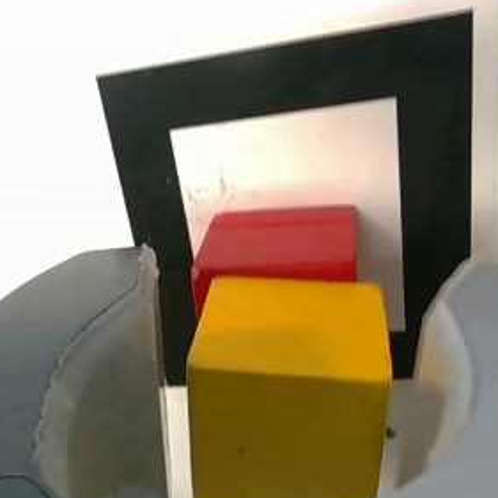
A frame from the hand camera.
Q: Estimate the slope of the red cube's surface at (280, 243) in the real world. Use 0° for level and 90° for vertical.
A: 89 deg.
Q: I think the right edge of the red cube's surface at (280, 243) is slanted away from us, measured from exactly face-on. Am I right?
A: No.
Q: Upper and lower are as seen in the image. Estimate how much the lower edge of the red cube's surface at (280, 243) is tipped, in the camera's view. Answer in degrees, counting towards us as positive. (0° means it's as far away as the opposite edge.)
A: 66
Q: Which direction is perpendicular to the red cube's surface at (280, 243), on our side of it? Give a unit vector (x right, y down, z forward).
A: [-0.09, -0.91, -0.41]
